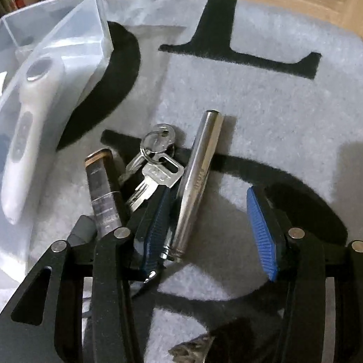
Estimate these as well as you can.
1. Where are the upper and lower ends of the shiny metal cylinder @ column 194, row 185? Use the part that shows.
column 212, row 109 and column 176, row 261
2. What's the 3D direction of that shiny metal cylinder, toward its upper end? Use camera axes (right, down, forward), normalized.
[0.24, -0.94, 0.24]
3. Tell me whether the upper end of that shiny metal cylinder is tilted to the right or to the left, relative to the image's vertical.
to the right
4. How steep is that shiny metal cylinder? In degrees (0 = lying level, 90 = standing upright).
4°
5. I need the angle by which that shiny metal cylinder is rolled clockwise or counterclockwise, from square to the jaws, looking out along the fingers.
clockwise by 15°
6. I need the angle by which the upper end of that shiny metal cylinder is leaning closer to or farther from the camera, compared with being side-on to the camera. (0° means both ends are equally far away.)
farther from the camera by 16°
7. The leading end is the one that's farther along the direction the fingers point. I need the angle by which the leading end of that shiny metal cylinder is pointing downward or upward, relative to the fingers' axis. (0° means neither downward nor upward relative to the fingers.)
upward by 48°
